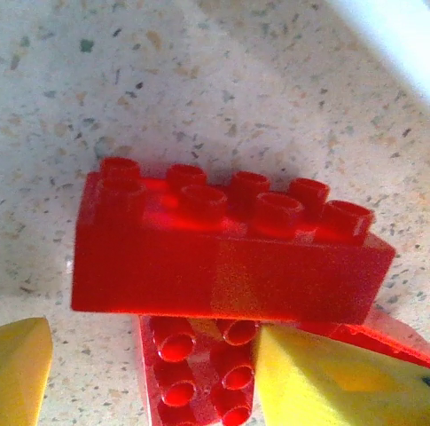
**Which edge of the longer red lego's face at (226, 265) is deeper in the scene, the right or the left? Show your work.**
Normal (right, down, forward): x=0.27, y=0.32, z=-0.91
Result: The right edge.

